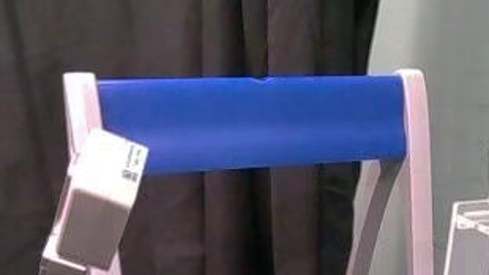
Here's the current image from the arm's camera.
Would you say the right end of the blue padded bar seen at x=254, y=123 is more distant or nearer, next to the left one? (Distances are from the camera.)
more distant
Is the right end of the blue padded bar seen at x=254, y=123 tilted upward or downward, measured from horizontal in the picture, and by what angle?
1° up
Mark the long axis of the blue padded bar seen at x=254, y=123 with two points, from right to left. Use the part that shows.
x=406, y=120 and x=102, y=126
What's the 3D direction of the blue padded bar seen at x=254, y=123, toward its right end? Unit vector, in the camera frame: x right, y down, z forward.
x=0.95, y=-0.03, z=0.32
